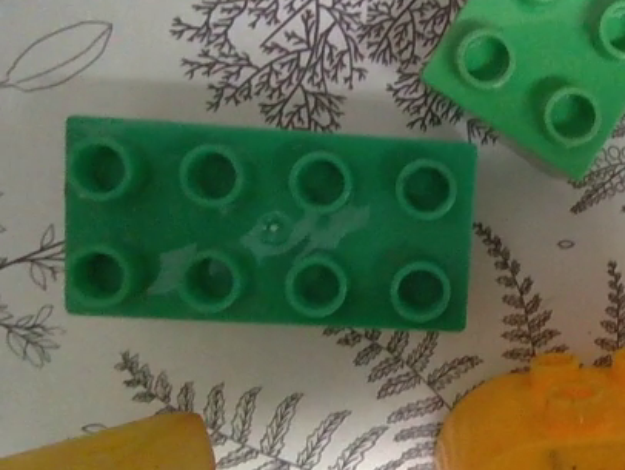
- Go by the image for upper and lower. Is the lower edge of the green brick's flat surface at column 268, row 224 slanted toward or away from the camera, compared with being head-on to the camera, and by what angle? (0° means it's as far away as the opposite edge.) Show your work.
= Normal (right, down, forward): (-0.19, 0.08, -0.98)
Result: away by 4°
